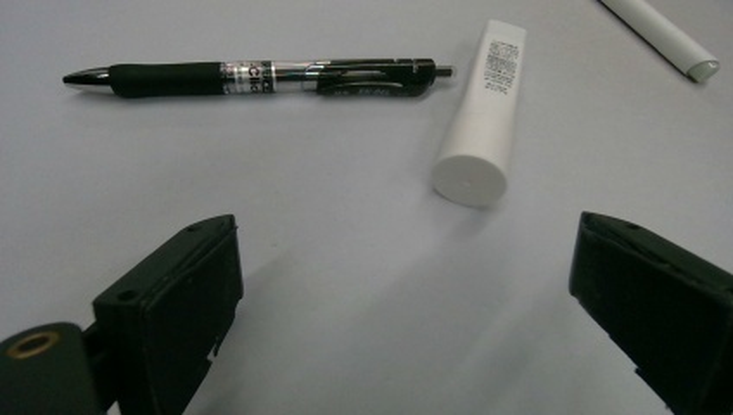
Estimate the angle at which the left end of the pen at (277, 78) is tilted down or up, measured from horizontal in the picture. 1 deg down
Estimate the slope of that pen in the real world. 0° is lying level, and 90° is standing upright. 1 deg
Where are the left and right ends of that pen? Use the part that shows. (64, 80) and (451, 77)
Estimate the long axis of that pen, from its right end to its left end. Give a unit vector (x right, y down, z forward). x=-0.98, y=0.08, z=-0.20
